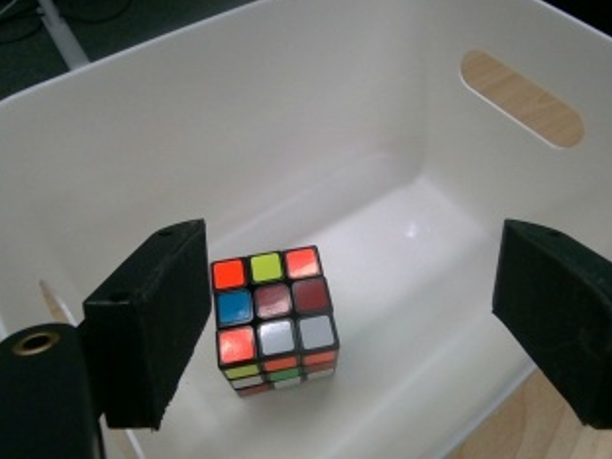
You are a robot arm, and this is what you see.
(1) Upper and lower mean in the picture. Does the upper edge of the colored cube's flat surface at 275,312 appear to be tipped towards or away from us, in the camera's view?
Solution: Away from us
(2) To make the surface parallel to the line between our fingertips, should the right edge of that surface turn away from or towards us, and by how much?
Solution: Turn it towards us by 1°
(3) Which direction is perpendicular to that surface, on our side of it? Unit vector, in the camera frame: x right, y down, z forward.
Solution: (0.01, -0.53, -0.85)
